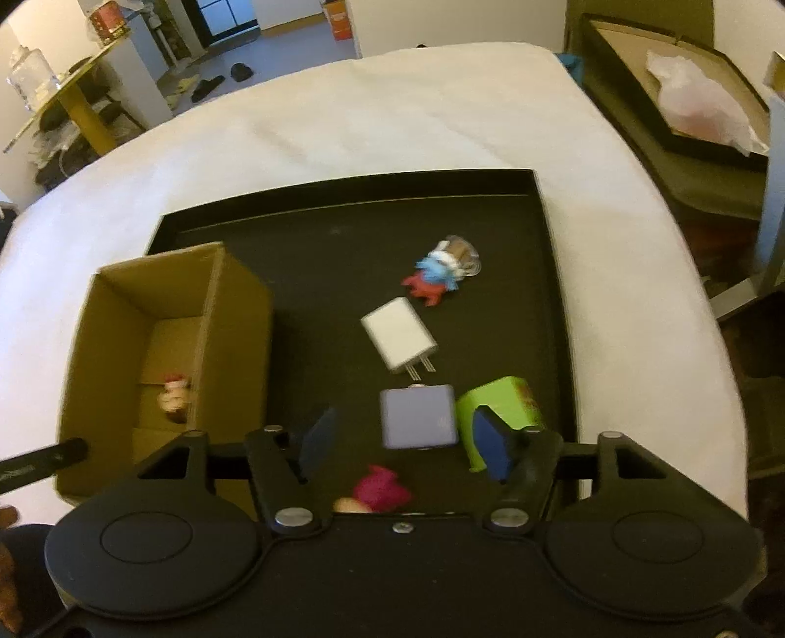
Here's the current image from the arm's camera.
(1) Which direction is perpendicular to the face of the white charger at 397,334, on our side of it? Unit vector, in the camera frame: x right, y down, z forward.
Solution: [-0.14, -0.37, -0.92]
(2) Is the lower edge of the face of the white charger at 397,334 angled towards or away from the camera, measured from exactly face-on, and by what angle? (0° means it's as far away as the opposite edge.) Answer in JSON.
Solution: {"direction": "towards", "degrees": 19}
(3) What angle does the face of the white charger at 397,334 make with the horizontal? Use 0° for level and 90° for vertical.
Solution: 5 degrees
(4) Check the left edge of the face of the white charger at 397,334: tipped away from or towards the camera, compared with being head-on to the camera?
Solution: Away
